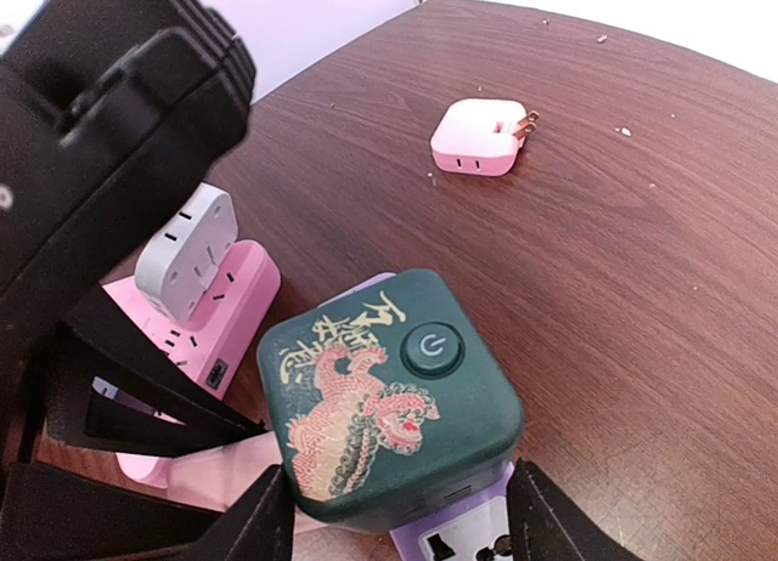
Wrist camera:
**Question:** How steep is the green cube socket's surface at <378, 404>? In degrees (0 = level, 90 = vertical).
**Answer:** 7 degrees

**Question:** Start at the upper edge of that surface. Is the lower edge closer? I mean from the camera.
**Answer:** yep

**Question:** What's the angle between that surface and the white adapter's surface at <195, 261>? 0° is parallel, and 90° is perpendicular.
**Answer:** 66 degrees

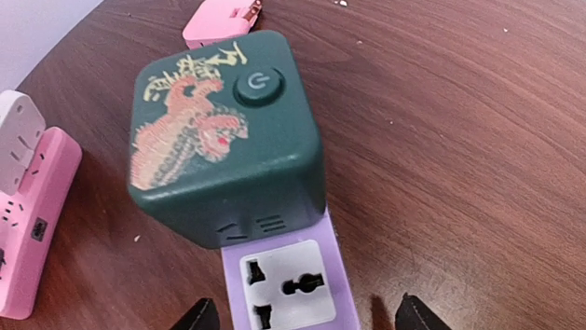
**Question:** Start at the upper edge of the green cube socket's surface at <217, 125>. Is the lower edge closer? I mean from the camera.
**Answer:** yep

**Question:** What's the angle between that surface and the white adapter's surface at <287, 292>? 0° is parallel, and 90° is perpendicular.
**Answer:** 5 degrees

